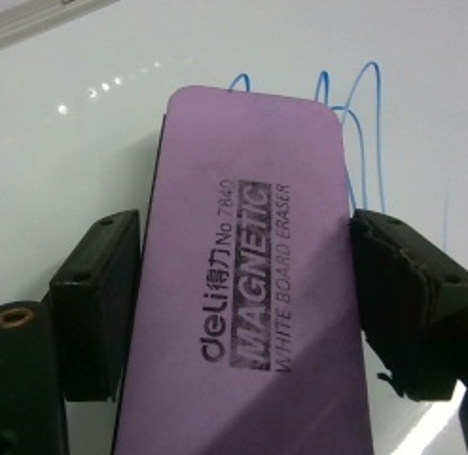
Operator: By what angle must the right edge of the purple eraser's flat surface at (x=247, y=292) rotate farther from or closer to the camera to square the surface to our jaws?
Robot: turn it 4° closer to the camera
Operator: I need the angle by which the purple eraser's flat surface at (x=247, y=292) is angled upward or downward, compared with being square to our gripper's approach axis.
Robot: 43° up
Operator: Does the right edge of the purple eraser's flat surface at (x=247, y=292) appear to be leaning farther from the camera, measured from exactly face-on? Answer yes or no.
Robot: yes
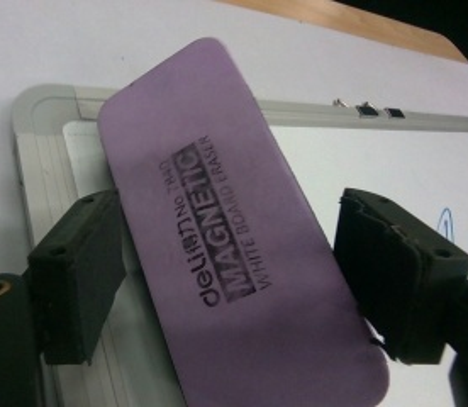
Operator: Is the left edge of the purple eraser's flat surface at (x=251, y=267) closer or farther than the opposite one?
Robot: farther
